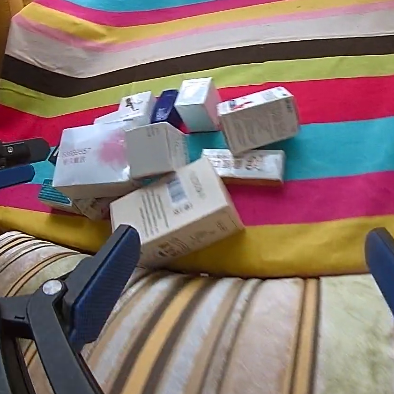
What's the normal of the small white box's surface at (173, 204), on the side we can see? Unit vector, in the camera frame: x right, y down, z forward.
[-0.35, -0.42, -0.84]
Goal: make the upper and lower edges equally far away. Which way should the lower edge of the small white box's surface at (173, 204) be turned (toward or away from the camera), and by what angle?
turn it away from the camera by 26 deg
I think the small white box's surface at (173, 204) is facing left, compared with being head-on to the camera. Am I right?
yes
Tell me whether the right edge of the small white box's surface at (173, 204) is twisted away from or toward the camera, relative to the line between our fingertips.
toward
